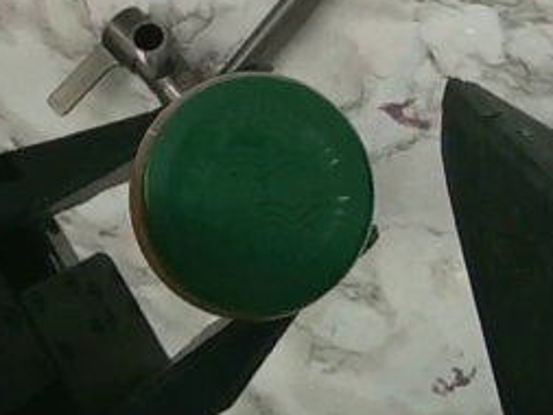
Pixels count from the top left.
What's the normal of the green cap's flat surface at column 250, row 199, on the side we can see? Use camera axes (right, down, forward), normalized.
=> x=0.09, y=0.09, z=-0.99
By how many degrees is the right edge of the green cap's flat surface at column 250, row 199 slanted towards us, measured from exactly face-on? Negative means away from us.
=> -3
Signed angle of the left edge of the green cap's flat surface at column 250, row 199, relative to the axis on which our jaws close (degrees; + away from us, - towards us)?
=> -2
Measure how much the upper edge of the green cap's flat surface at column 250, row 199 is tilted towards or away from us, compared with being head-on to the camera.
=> 5° towards
